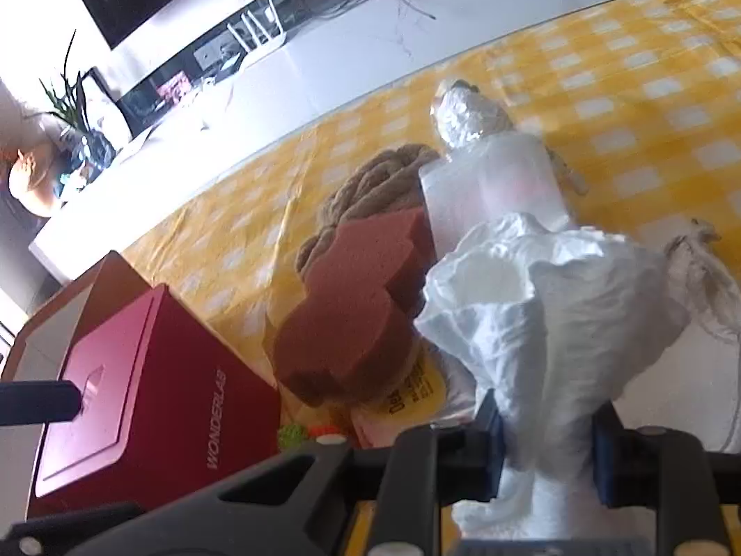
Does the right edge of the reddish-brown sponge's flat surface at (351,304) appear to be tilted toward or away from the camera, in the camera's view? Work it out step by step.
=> Normal (right, down, forward): [-0.48, -0.67, -0.56]
Result: Toward the camera
